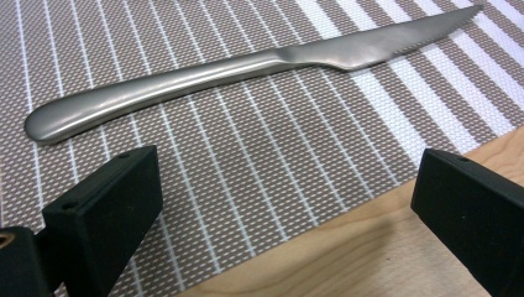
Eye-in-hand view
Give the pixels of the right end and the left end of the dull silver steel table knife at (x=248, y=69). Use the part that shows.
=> (x=481, y=21) and (x=19, y=118)
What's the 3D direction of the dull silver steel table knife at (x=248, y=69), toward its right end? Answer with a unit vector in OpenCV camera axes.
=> [0.95, -0.25, 0.18]
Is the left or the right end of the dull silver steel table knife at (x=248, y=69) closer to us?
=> The left end
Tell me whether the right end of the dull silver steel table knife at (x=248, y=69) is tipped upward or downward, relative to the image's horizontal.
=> Upward
